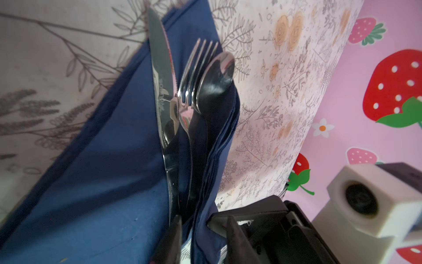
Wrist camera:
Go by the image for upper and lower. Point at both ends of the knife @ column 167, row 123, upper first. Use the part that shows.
column 157, row 8 and column 175, row 222
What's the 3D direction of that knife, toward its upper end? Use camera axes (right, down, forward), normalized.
(0.05, -0.90, -0.44)
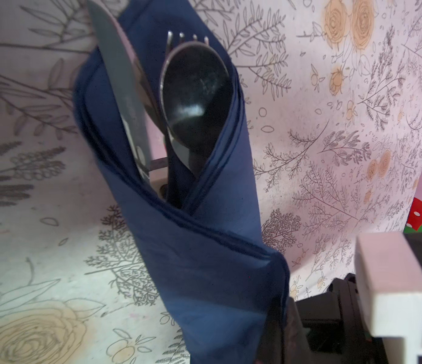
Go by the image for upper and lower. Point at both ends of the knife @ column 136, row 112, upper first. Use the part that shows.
column 103, row 0 and column 160, row 194
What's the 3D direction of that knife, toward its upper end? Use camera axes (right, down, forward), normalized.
(-0.17, -0.93, -0.33)
